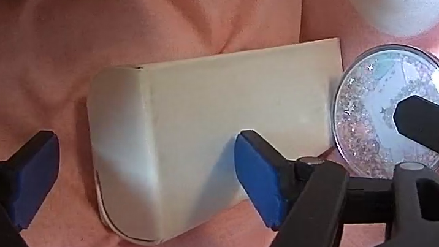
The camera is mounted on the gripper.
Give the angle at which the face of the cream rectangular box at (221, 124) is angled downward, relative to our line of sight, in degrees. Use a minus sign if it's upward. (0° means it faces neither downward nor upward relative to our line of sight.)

-5

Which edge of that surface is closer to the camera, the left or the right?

left

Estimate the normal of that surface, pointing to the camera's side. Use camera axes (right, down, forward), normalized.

[0.75, -0.05, -0.66]

